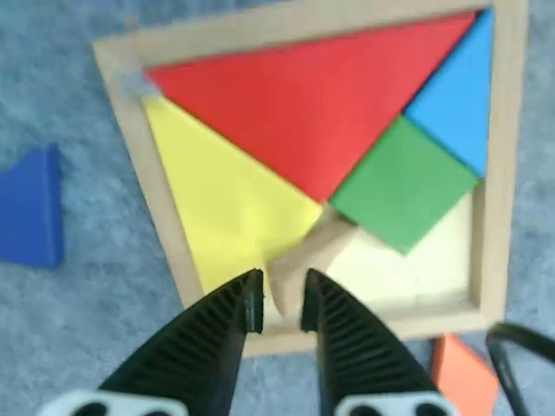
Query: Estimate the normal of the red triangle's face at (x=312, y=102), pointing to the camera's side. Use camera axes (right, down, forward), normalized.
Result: (-0.06, 0.42, -0.91)
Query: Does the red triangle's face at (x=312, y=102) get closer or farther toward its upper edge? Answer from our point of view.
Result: Closer
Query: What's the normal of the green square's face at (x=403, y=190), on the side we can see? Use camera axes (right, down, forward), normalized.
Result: (-0.03, 0.39, -0.92)
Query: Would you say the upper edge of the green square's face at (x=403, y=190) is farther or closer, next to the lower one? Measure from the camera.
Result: Closer
